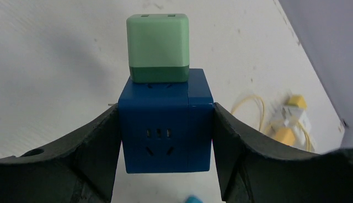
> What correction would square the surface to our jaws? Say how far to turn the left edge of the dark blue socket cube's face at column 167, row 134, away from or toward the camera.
Turn it 2 degrees away from the camera.
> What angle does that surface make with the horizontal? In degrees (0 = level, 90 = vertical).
36 degrees.
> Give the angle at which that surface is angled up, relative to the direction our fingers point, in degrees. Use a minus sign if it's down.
30
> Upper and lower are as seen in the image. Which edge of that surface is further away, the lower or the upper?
The lower edge.
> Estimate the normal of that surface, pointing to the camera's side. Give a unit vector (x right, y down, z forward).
(0.03, 0.44, -0.90)
